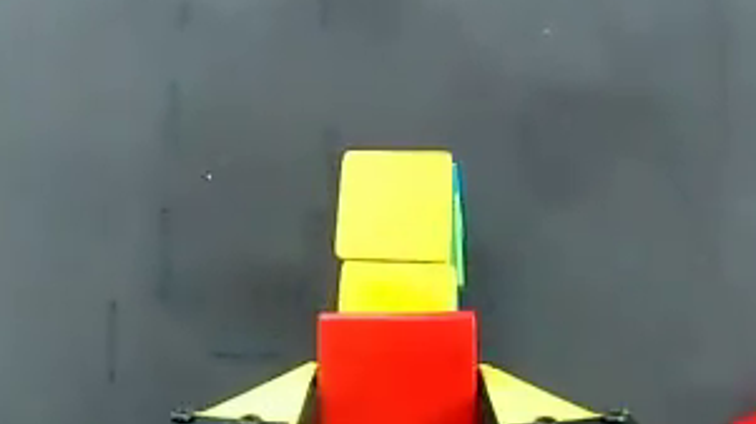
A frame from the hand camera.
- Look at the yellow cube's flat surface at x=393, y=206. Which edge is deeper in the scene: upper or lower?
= upper
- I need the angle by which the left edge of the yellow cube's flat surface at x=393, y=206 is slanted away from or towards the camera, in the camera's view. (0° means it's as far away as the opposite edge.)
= 6° away
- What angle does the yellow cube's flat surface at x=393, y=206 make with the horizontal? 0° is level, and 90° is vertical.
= 1°
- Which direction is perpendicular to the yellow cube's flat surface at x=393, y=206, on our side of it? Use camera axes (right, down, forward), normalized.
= [-0.13, -0.23, -0.96]
